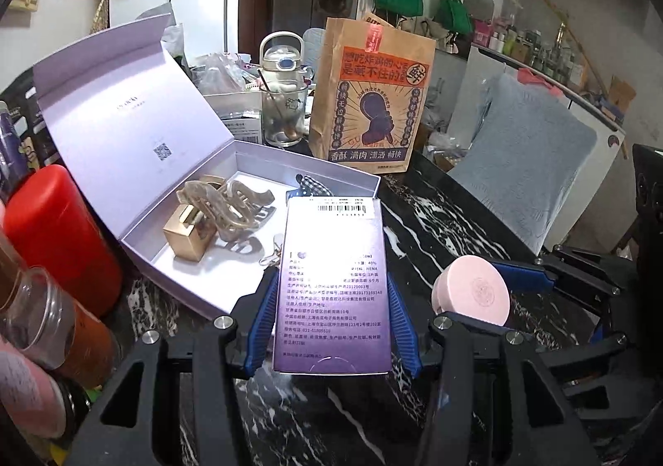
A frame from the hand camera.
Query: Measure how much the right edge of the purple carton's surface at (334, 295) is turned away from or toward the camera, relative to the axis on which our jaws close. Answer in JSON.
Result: {"direction": "away", "degrees": 1}
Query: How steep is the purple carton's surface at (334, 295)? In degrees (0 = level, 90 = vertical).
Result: 14 deg
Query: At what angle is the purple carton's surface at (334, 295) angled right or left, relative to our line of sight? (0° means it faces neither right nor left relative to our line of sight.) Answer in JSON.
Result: {"direction": "right", "degrees": 2}
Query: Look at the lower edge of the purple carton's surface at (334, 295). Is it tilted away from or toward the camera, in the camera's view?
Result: toward
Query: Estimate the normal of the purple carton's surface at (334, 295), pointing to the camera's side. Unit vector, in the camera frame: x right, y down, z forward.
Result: [0.03, -0.46, -0.89]
